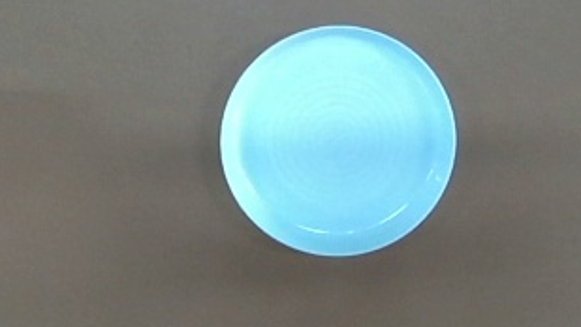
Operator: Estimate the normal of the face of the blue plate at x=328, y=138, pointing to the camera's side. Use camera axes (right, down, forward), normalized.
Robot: x=-0.02, y=0.19, z=-0.98
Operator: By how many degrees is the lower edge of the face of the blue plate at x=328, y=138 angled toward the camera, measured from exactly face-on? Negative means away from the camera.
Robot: -9
